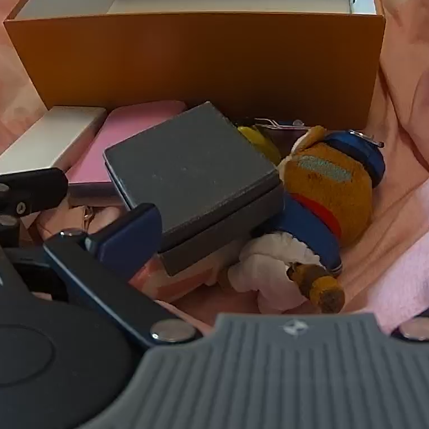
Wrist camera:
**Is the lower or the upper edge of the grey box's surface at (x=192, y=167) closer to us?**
the lower edge

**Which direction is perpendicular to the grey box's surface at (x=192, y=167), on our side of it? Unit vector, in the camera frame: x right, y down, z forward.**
[-0.12, -0.58, -0.81]

